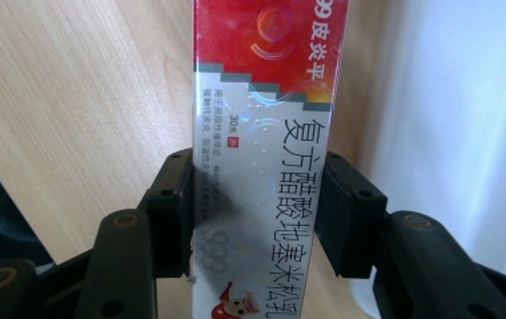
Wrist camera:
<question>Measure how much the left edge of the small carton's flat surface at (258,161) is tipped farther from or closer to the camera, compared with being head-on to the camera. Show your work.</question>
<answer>Normal (right, down, forward): [0.05, 0.25, -0.97]
Result: closer to the camera by 4 degrees</answer>
